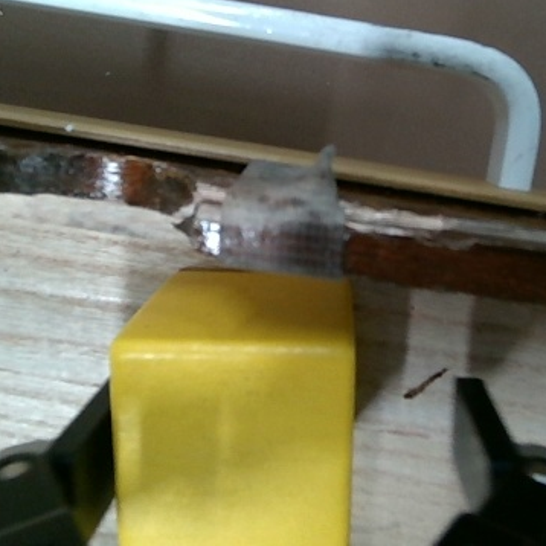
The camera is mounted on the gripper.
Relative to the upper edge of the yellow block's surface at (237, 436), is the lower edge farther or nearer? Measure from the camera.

farther

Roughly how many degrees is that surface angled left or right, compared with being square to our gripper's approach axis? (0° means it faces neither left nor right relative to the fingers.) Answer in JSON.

{"direction": "none", "degrees": 0}

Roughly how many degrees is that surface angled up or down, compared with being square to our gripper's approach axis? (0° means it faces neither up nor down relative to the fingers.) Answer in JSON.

{"direction": "down", "degrees": 3}

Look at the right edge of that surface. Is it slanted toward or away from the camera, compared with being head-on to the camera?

toward

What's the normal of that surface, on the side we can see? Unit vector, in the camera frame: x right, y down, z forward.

[-0.09, 0.32, -0.94]

